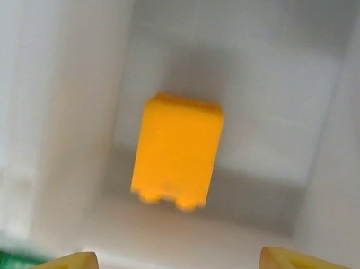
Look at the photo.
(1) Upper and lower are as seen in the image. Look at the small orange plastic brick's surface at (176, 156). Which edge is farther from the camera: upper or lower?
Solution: Lower.
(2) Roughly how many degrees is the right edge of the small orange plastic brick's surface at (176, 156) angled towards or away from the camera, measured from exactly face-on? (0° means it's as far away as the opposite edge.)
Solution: Towards by 5°.
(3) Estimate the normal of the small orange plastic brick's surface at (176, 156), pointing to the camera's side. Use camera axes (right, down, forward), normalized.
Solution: x=-0.08, y=0.26, z=-0.96
